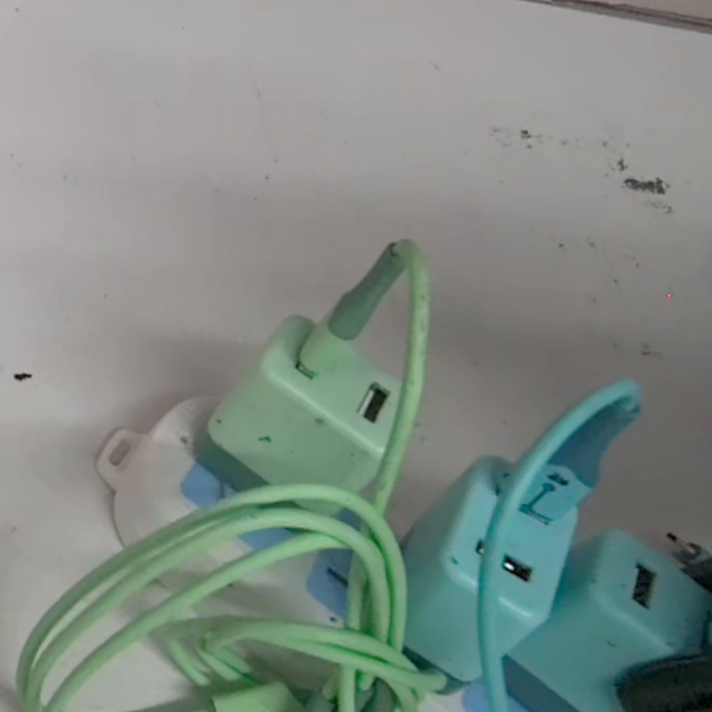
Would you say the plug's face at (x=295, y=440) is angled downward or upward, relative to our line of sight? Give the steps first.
Normal (right, down, forward): (-0.26, 0.49, -0.83)
Result: downward

